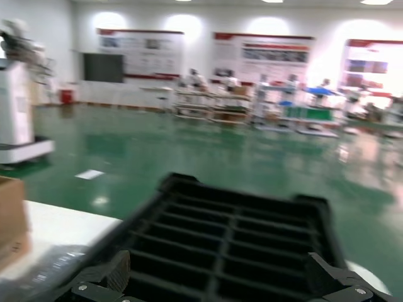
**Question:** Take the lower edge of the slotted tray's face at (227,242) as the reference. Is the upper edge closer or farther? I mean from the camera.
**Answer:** Farther

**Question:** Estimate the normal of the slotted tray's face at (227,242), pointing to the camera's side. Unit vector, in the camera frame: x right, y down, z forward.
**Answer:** x=0.02, y=-0.95, z=-0.31

